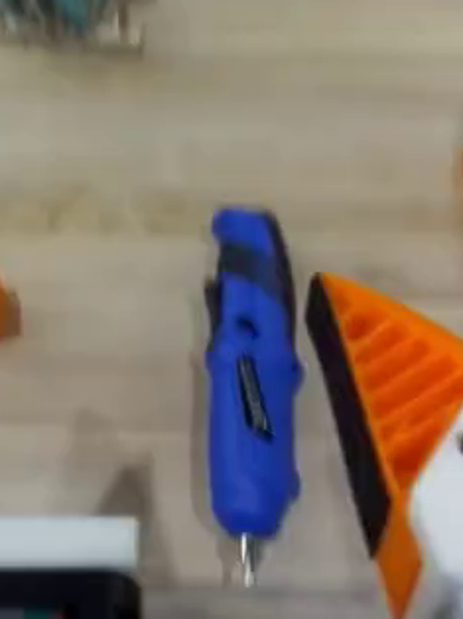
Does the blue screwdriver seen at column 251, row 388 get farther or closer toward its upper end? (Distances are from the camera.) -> farther
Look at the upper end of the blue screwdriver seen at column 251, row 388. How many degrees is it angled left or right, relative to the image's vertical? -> 0 degrees
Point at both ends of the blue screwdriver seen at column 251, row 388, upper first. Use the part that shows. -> column 252, row 207 and column 249, row 586
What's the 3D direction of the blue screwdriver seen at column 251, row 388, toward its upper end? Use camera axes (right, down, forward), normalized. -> x=0.03, y=-0.89, z=0.46
